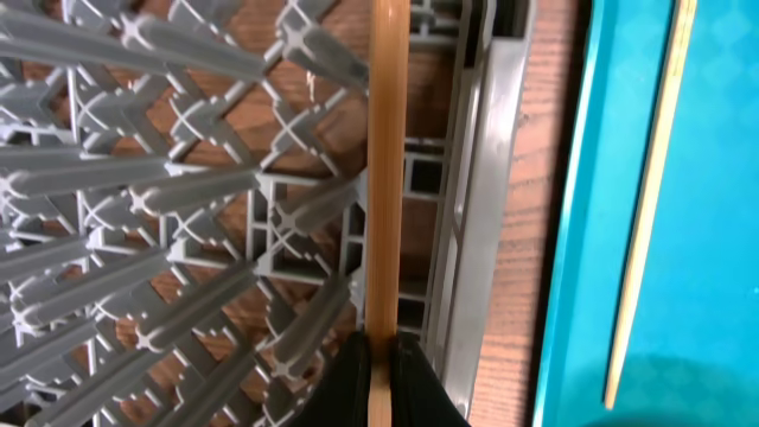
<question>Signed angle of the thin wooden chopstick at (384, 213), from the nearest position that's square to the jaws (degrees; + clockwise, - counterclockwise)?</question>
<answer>1</answer>
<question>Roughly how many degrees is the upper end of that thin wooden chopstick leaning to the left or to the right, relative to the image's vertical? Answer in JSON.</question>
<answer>{"direction": "right", "degrees": 2}</answer>
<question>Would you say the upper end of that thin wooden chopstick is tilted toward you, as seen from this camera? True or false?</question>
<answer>True.</answer>
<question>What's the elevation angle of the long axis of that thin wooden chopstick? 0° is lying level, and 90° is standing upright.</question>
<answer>3 degrees.</answer>
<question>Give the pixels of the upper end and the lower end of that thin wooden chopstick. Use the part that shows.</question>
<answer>(392, 0) and (377, 426)</answer>
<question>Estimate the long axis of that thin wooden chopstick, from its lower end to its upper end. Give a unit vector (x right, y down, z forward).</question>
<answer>(0.03, -0.97, -0.24)</answer>
